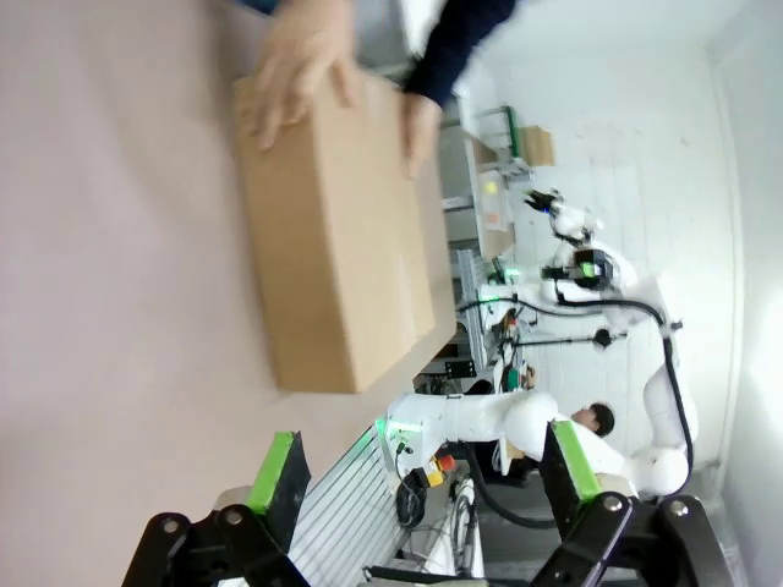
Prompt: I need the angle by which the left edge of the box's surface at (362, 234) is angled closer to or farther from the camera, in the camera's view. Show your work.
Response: Normal (right, down, forward): [0.91, -0.05, -0.41]
Result: closer to the camera by 63 deg

